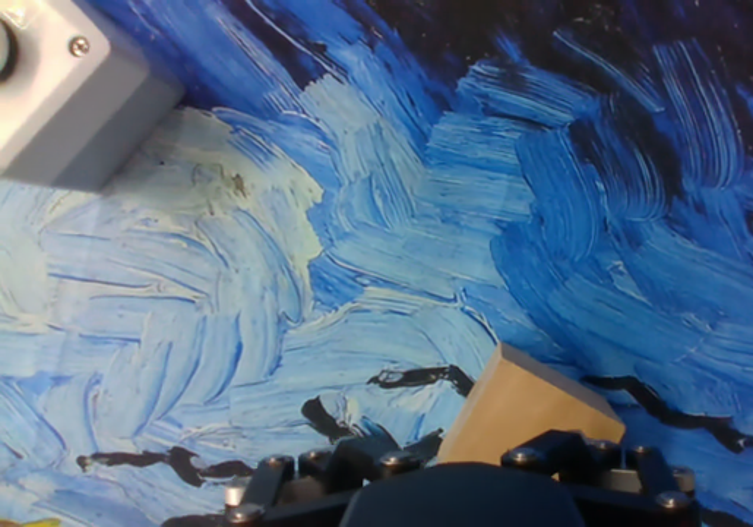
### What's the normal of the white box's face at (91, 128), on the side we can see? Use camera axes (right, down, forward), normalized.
x=0.74, y=0.67, z=-0.11

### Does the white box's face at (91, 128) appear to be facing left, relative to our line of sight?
no

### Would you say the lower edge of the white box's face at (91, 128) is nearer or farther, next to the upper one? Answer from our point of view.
farther

